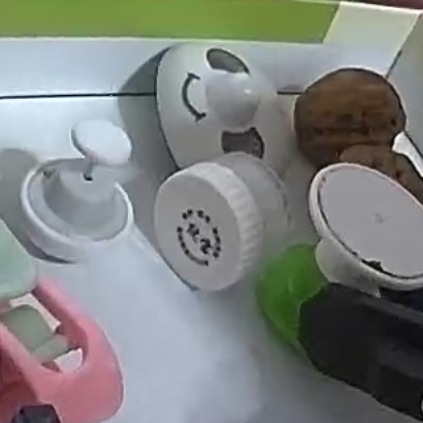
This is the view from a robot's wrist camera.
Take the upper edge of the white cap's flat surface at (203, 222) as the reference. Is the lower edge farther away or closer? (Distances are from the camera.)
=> Farther away
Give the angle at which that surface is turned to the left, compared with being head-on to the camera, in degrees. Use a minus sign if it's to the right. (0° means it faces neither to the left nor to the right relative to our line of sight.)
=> 42
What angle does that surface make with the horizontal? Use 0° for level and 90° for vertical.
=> 88°
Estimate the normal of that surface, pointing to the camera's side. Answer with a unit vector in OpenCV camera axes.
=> x=-0.62, y=0.31, z=-0.72
